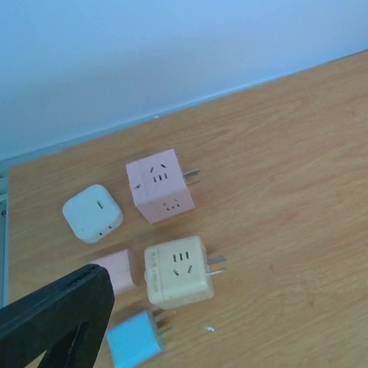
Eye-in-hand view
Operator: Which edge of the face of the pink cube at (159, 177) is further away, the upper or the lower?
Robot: upper
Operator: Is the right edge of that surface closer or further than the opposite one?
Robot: closer
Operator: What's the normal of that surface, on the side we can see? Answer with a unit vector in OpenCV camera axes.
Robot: x=-0.22, y=-0.46, z=-0.86
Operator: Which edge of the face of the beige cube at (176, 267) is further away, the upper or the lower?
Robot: upper
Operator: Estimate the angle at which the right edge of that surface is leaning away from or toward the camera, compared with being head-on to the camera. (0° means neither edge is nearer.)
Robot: 14° toward
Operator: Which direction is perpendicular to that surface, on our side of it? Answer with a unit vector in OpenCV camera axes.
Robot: x=-0.22, y=-0.46, z=-0.86
